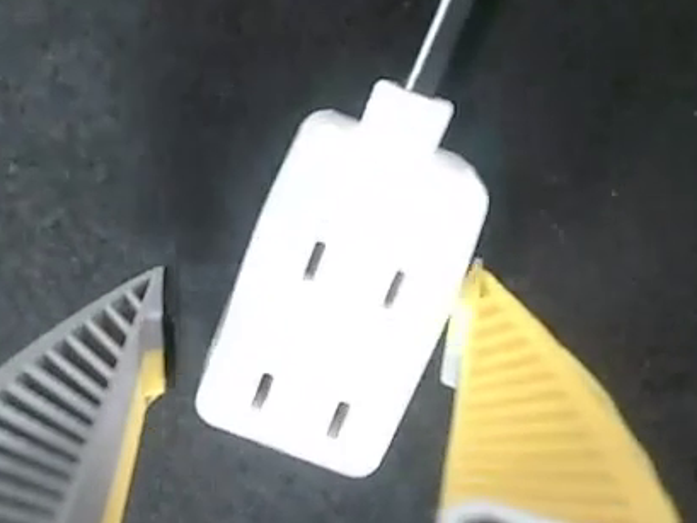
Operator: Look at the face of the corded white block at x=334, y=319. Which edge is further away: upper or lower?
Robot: the lower edge
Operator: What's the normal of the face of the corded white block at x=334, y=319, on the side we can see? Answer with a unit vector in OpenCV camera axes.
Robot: x=0.05, y=0.34, z=-0.94
